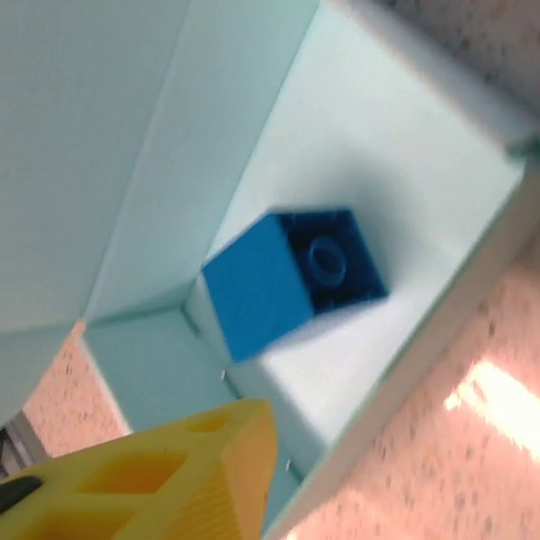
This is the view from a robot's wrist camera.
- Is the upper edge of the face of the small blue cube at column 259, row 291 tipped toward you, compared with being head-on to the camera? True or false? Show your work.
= Normal (right, down, forward): x=-0.75, y=0.09, z=-0.65
Result: true
